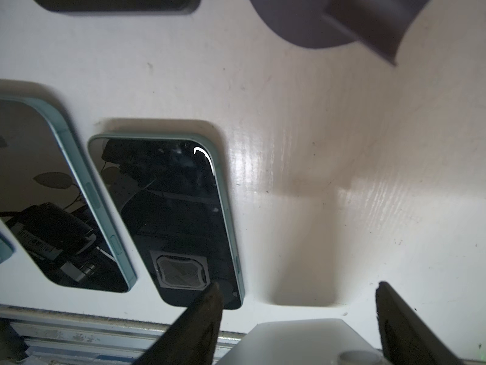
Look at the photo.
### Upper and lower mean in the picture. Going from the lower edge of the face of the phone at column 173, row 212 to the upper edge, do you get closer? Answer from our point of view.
yes

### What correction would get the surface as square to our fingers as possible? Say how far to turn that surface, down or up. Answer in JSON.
{"turn": "up", "degrees": 2}

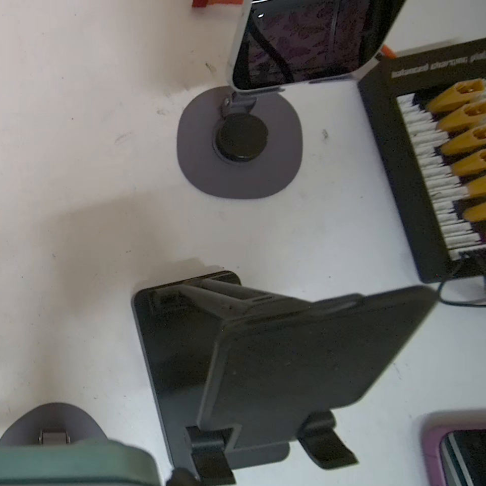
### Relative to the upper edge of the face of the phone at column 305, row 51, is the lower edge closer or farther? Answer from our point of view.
farther

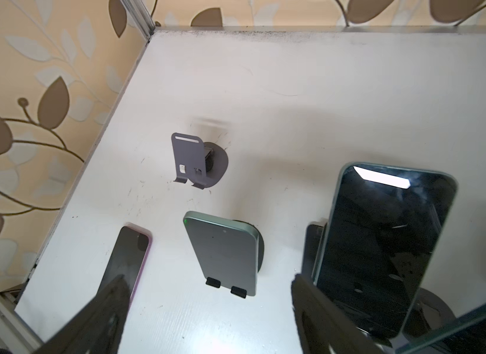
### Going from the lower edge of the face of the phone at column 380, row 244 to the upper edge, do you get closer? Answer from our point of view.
yes

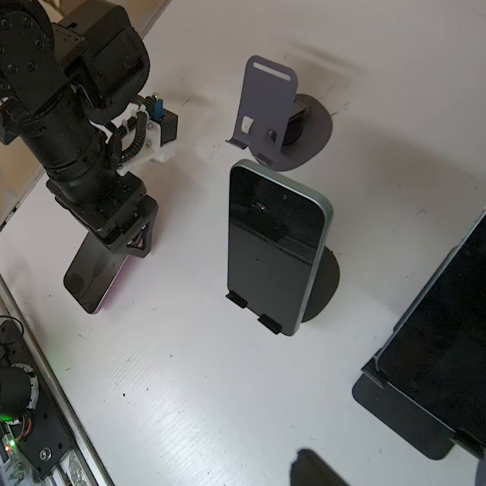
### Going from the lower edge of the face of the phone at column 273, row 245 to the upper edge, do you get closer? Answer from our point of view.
yes

